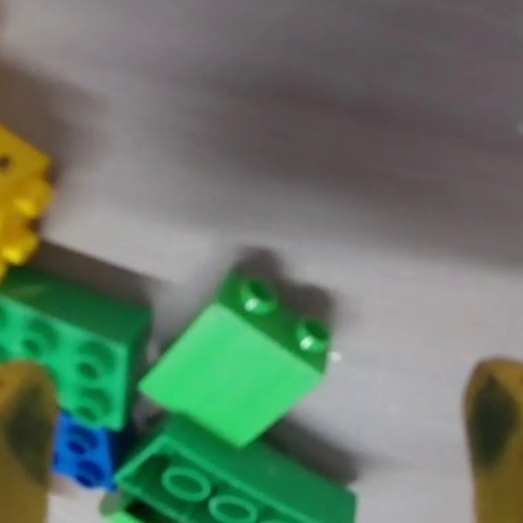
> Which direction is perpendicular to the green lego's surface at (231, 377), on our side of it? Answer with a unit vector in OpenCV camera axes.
(-0.18, 0.46, -0.87)
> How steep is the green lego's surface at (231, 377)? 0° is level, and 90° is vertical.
1 degree
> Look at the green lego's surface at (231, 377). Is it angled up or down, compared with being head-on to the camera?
down
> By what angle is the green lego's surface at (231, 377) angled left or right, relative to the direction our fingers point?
left by 10 degrees
